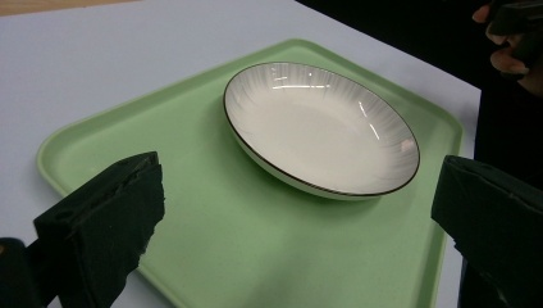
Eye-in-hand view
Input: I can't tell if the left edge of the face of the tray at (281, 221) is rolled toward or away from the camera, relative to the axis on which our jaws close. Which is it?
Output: toward
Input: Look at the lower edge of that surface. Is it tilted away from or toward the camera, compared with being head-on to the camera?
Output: toward
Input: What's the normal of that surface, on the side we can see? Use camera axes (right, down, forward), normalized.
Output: (0.24, -0.68, -0.69)
